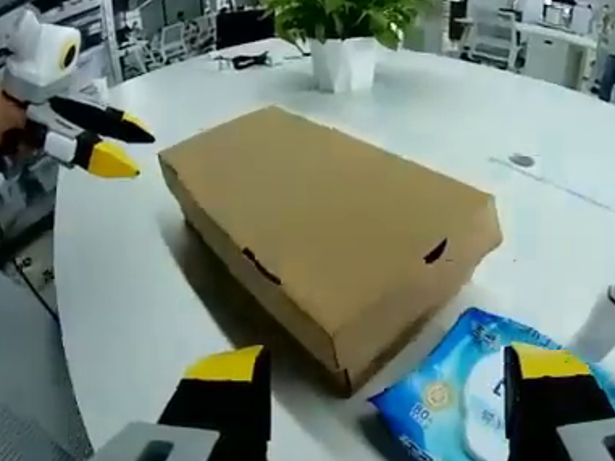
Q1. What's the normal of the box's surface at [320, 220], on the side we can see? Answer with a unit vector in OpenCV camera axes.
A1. (-0.15, -0.75, -0.65)

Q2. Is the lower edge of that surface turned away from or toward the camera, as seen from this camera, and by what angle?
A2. 51° toward the camera

